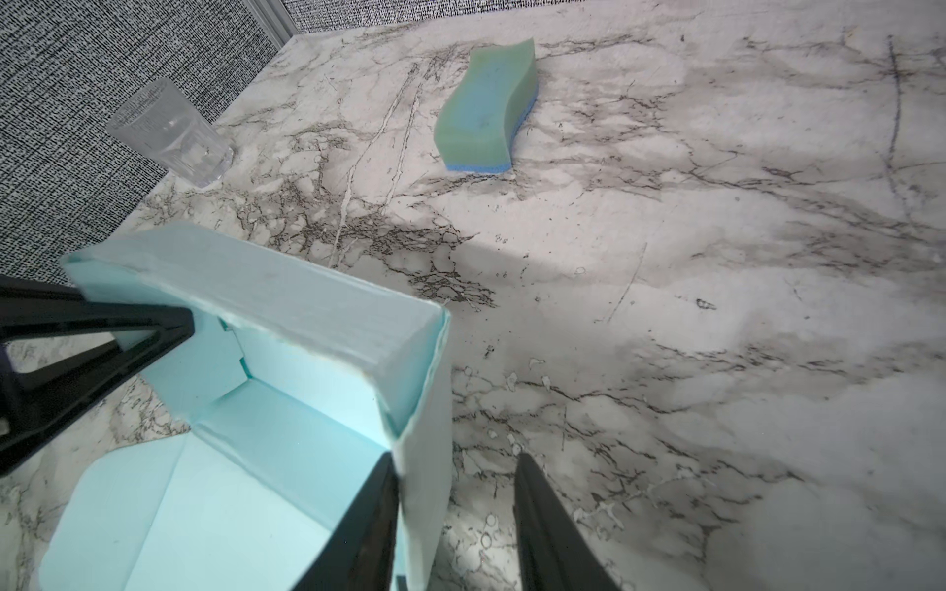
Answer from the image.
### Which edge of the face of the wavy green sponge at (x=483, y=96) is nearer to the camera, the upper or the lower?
Lower

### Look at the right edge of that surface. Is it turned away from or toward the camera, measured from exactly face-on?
Toward

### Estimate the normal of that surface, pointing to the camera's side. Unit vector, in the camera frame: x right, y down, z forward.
(-0.27, -0.43, -0.86)

